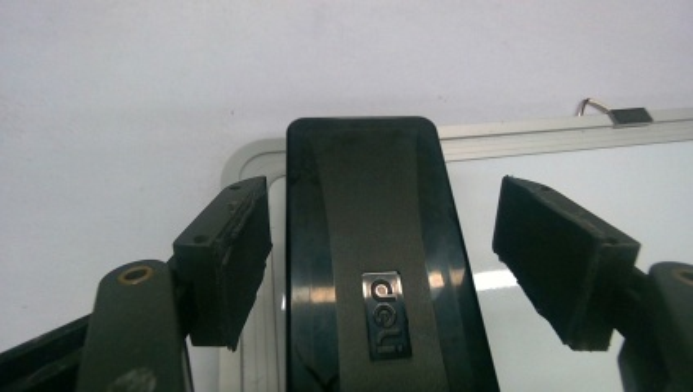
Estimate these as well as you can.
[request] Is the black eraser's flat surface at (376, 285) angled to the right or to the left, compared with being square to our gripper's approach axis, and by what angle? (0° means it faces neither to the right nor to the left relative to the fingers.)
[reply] 5° right
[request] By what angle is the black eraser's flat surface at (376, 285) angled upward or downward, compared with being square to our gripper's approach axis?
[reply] 44° up
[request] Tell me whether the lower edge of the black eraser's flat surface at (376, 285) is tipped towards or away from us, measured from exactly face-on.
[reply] towards
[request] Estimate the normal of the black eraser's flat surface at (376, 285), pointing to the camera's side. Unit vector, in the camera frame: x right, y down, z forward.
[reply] x=0.06, y=-0.45, z=-0.89
